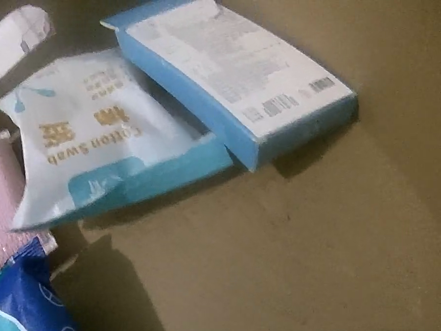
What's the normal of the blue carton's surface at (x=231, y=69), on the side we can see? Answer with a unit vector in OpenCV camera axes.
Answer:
[0.07, -0.65, -0.76]
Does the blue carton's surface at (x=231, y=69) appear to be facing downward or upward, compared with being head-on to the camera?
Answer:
Upward
